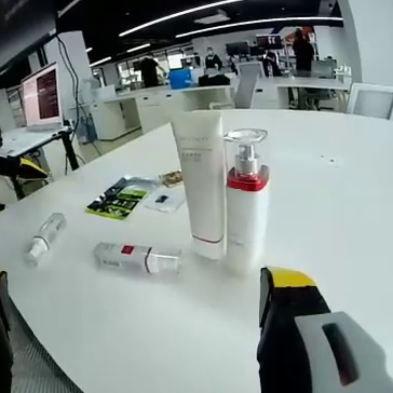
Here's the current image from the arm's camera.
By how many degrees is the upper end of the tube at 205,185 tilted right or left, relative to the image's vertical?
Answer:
left by 6 degrees
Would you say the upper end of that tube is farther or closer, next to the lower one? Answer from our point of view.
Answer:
closer
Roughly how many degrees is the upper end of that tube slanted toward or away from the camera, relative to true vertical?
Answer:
away from the camera by 4 degrees
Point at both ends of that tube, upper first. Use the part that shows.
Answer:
194,111 and 211,259
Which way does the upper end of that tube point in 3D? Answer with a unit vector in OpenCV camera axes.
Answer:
(-0.12, -0.88, -0.46)
